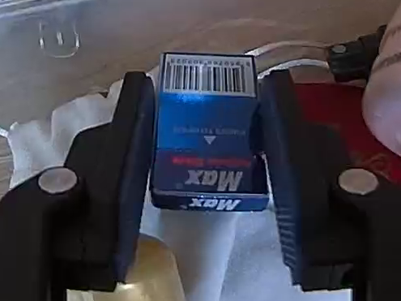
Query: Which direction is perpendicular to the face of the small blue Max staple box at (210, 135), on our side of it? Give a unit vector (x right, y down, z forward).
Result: x=-0.02, y=-0.50, z=-0.86
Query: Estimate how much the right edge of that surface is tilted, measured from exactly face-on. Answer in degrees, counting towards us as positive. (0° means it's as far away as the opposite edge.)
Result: 1
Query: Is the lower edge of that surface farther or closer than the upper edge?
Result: closer
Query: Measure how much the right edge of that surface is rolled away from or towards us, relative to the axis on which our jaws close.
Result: towards by 1°
